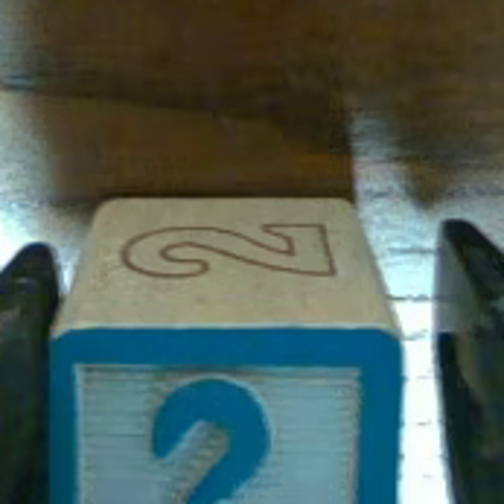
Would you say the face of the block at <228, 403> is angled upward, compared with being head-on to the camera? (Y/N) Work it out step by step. Normal (right, down, forward): x=0.02, y=0.43, z=-0.90
Result: N
